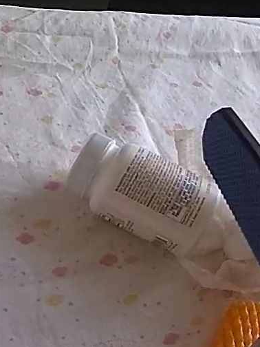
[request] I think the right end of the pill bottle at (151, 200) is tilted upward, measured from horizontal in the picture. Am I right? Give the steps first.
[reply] Ends: right (227, 239); left (76, 157)
Result: No.
